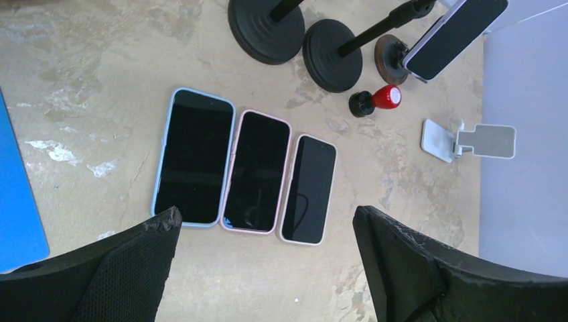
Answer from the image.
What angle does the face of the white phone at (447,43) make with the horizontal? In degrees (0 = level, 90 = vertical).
56°

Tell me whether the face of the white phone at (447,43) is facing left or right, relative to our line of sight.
right

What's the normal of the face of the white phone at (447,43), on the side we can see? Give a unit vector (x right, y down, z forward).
(0.14, 0.77, -0.62)

